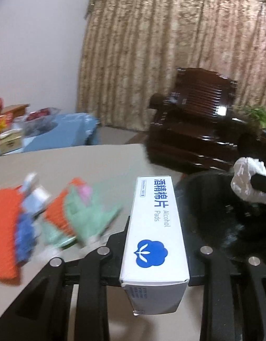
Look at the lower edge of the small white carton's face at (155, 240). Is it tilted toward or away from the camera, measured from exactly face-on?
Toward.
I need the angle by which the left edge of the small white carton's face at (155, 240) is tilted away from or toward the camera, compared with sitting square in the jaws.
1° away.
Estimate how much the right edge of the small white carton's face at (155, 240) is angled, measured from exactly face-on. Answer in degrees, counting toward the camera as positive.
0
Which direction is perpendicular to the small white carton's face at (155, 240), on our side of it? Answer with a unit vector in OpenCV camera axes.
(-0.07, -0.90, -0.44)
